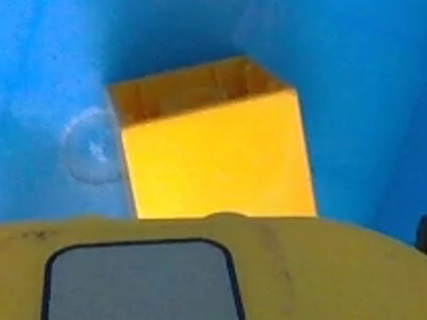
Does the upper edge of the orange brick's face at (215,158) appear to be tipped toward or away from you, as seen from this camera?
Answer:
toward
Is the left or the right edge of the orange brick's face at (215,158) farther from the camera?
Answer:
right
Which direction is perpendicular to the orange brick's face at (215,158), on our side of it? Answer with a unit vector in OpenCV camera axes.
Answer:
(0.23, 0.31, -0.92)
